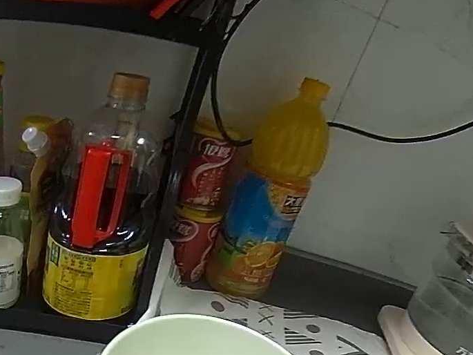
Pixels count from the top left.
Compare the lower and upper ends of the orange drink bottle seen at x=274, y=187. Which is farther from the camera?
the lower end
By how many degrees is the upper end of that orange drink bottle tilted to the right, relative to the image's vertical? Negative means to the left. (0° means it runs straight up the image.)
22
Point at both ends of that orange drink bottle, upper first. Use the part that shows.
x=320, y=80 and x=230, y=297
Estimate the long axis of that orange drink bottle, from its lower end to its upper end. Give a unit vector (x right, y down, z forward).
x=0.33, y=-0.91, z=-0.24
